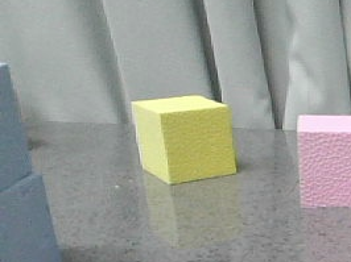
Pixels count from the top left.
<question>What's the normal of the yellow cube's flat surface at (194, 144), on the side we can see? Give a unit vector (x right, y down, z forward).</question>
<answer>(0.36, 0.15, -0.92)</answer>
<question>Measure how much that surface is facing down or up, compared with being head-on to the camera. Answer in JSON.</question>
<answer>{"direction": "down", "degrees": 10}</answer>
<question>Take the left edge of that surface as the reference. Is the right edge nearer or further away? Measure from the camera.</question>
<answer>further away</answer>
